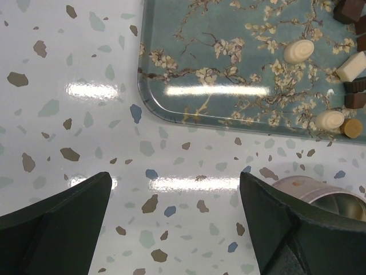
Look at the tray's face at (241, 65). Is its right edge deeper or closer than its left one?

deeper

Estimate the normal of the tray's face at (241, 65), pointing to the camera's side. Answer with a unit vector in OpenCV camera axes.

x=0.18, y=0.09, z=-0.98

